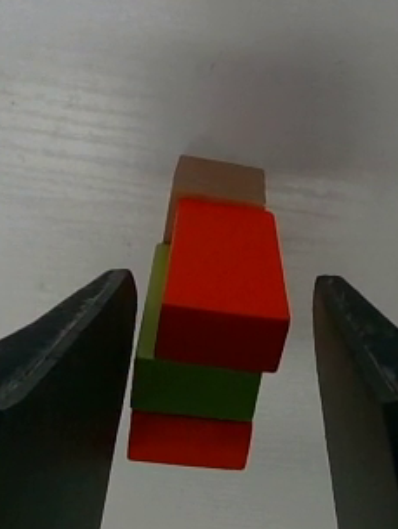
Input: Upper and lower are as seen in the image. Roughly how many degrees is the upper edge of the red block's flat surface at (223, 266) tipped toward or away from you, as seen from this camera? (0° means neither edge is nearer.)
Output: away by 60°
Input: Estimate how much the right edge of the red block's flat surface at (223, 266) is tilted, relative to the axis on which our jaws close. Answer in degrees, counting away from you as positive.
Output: 8
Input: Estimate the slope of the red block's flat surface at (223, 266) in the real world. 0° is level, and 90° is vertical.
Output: 89°
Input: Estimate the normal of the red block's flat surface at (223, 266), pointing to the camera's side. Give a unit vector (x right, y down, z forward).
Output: [0.12, -0.86, -0.50]
